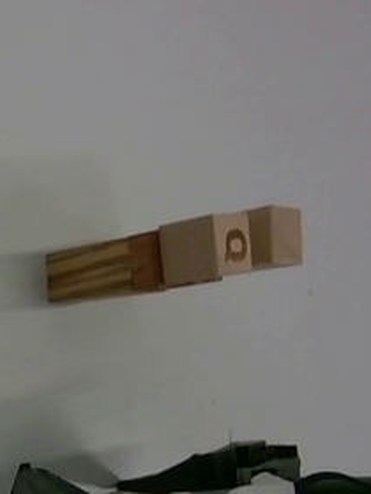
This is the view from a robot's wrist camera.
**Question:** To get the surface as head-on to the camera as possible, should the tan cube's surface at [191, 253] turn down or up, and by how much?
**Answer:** Turn it 5° up.

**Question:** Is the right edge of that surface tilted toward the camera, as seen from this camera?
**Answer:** Yes.

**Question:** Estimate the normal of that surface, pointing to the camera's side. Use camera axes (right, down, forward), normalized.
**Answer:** (-0.48, 0.06, -0.88)

